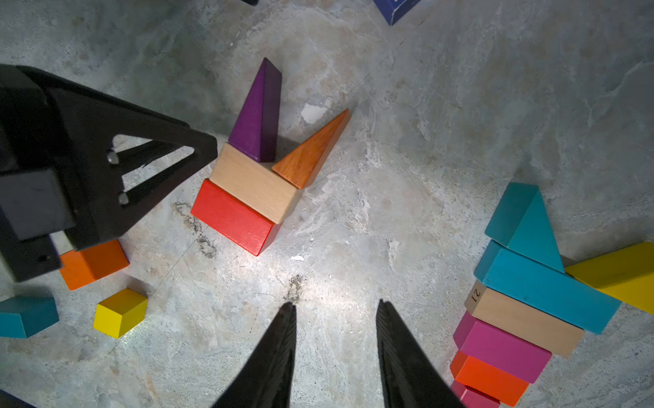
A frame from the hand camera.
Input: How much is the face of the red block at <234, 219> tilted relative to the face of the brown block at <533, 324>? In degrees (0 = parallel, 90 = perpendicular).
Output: 1 degree
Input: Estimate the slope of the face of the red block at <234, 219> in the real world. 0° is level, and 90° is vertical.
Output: 2 degrees
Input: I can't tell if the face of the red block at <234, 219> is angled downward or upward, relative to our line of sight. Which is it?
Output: down
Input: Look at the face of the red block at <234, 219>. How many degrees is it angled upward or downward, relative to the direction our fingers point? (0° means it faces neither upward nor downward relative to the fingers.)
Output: up by 18 degrees
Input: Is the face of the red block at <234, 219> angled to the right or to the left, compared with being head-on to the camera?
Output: left
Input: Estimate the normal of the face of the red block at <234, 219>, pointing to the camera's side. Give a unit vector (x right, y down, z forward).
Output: x=-0.12, y=0.16, z=-0.98
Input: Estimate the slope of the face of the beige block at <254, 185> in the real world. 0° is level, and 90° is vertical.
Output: 2 degrees
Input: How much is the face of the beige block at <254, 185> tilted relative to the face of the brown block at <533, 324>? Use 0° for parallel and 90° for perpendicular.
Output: 2 degrees
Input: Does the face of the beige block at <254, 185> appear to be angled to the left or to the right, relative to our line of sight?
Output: left
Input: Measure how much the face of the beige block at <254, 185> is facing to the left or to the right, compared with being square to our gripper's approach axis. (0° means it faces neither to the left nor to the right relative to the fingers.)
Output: left by 4 degrees
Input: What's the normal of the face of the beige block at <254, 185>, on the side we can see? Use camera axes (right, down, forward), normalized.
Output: x=-0.09, y=0.14, z=-0.99
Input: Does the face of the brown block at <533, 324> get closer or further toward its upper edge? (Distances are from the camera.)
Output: closer
